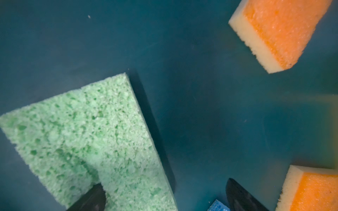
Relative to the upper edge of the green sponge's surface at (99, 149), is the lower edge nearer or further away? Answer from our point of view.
further away

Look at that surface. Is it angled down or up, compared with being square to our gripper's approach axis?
up

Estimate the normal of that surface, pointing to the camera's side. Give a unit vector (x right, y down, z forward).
[0.27, 0.08, -0.96]

